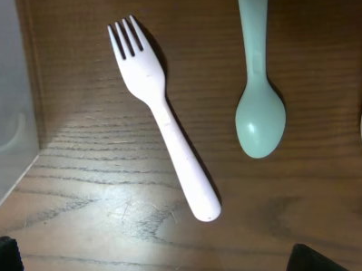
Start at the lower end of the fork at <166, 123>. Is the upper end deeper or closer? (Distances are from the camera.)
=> closer
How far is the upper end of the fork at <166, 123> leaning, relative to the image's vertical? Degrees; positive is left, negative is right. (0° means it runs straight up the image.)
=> 25
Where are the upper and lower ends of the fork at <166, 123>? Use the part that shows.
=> <119, 20> and <211, 220>
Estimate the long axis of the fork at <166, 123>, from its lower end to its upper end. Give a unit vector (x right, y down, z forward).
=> x=-0.38, y=-0.86, z=-0.34
